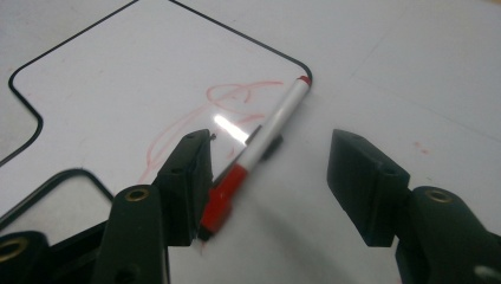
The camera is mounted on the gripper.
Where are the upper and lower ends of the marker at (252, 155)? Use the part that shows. (307, 77) and (195, 235)
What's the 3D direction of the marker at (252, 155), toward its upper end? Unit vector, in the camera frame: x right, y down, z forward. [0.53, -0.72, 0.46]
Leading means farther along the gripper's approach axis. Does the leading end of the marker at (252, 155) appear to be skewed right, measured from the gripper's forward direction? Yes
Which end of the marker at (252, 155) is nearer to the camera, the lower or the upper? The lower end
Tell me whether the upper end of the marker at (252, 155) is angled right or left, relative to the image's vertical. Right
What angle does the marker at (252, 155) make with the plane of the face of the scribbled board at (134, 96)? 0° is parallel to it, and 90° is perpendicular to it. 3°
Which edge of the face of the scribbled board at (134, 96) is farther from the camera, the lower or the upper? The upper edge
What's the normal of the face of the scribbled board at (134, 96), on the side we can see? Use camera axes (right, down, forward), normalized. [-0.06, -0.51, -0.86]
